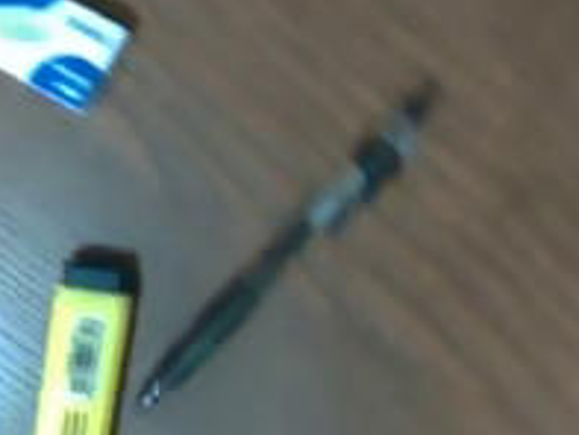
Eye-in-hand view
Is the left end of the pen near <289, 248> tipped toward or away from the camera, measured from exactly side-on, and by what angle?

4 degrees away from the camera

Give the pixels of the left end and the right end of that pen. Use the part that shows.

<135, 400> and <443, 93>

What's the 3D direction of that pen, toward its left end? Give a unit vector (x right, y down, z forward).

x=-0.70, y=0.71, z=0.04

